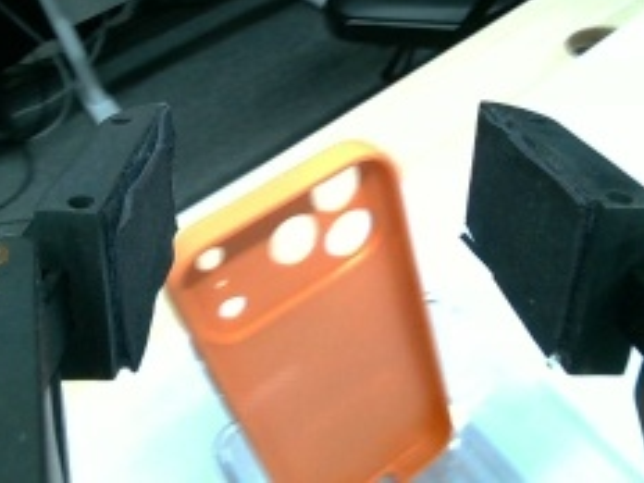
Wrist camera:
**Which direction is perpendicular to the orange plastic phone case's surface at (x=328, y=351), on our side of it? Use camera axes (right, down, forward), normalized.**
(0.47, 0.46, -0.75)

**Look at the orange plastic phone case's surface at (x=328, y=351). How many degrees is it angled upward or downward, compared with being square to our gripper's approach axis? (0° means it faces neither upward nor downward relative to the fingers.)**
down by 5 degrees

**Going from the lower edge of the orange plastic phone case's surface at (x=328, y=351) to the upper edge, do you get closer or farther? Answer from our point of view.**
closer

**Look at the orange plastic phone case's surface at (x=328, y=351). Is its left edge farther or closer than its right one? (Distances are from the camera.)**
closer

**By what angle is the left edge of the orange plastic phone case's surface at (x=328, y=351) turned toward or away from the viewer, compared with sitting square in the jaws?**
toward by 25 degrees

